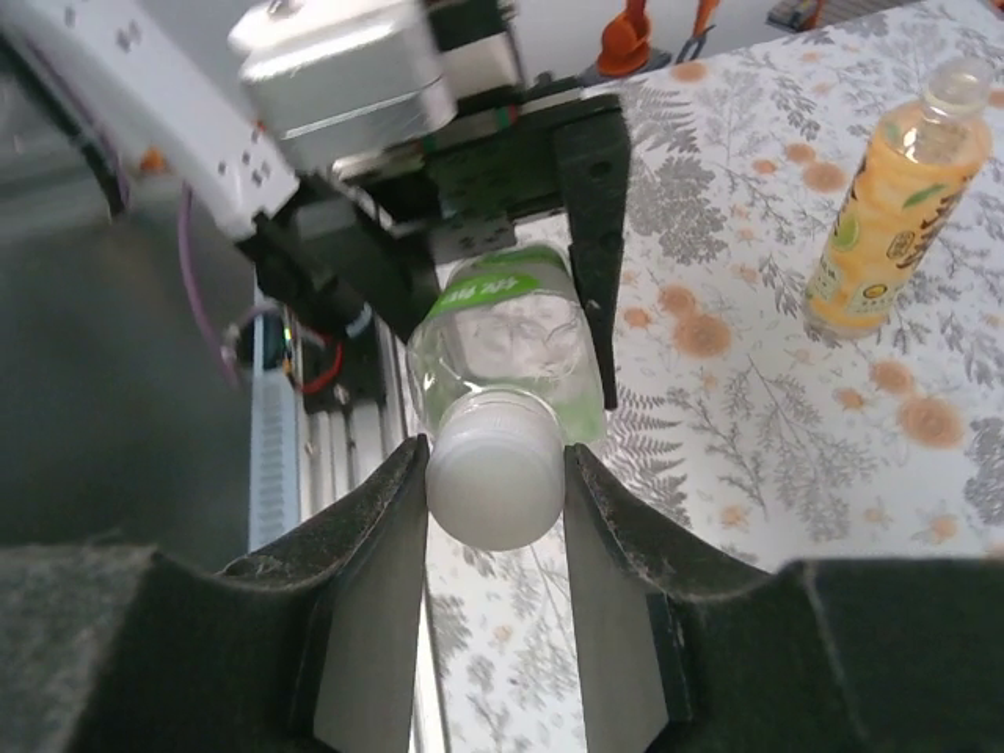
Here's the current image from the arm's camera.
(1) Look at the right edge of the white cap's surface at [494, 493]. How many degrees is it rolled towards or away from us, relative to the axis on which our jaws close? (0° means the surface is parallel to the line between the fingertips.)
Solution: 1 deg away from us
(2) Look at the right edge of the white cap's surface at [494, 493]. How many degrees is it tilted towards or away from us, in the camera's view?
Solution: 0 deg
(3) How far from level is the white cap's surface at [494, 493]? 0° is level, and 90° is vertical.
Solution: 54 deg
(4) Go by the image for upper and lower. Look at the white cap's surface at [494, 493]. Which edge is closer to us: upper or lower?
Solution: the upper edge
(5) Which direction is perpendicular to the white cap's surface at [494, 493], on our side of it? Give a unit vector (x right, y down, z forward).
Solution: (0.01, 0.37, -0.93)
